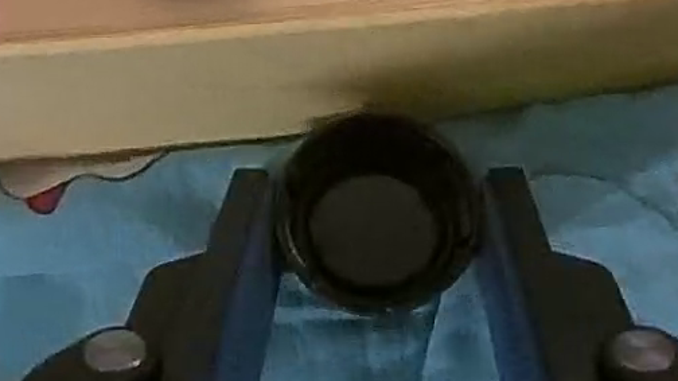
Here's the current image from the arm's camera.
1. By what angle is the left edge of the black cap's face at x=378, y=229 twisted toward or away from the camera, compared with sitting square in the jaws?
away from the camera by 5 degrees
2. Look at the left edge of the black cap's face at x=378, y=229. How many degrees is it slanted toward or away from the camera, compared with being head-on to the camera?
away from the camera by 4 degrees
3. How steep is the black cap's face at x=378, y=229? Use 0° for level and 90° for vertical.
19 degrees
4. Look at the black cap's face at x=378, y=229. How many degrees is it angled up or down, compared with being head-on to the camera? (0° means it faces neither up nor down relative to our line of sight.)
up by 9 degrees
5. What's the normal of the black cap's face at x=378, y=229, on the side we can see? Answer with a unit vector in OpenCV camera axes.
x=-0.12, y=-0.20, z=-0.97
